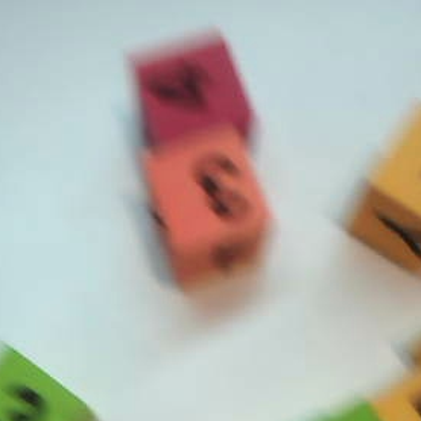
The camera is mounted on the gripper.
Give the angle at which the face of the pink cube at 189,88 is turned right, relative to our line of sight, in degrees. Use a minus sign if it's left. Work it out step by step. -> Normal (right, down, forward): (0.06, -0.39, -0.92)
Result: 2
